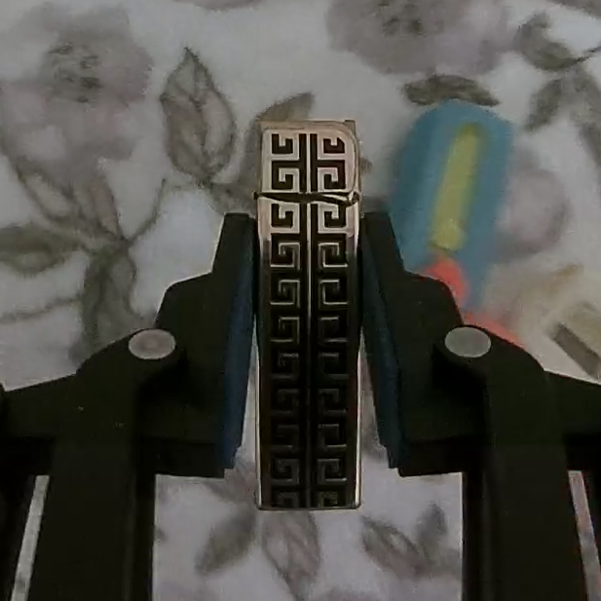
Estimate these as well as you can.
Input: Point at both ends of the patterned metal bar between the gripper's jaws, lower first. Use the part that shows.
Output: (311,508) and (306,121)
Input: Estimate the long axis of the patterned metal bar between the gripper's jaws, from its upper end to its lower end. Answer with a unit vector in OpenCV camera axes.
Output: (0.01, 0.99, 0.12)
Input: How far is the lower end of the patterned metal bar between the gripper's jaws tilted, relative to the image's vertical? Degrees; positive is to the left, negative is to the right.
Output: -1
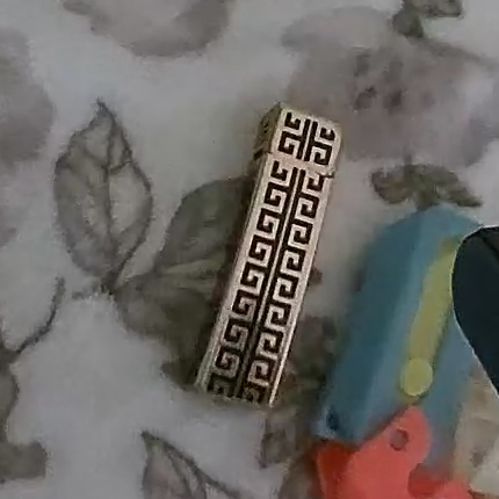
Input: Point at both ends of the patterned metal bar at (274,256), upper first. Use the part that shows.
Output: (306,109) and (237,400)
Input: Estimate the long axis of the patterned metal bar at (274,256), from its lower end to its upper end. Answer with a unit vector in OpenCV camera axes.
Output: (0.23, -0.95, 0.20)
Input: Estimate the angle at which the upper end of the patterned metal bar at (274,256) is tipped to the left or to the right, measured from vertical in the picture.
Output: Right by 13 degrees.
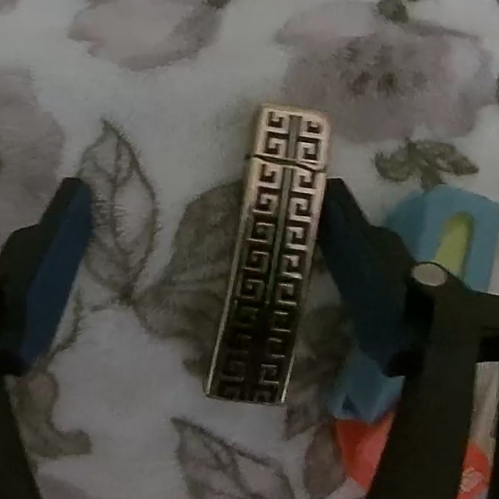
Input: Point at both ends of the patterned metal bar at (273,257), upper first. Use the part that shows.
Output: (294,107) and (243,404)
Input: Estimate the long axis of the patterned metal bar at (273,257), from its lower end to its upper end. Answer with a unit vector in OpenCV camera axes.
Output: (0.16, -0.99, 0.01)
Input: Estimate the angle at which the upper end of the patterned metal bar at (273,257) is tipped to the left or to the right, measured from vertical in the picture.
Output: Right by 10 degrees.
